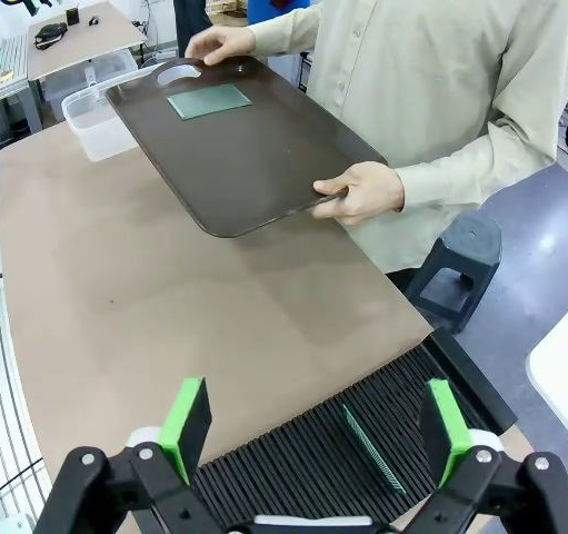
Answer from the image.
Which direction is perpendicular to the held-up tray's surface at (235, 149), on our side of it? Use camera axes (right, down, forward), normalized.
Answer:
x=0.15, y=-0.59, z=-0.79
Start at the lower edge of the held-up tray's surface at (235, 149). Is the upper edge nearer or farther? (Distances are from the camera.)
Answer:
Farther
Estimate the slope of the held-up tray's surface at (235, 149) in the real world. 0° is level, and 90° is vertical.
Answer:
6°
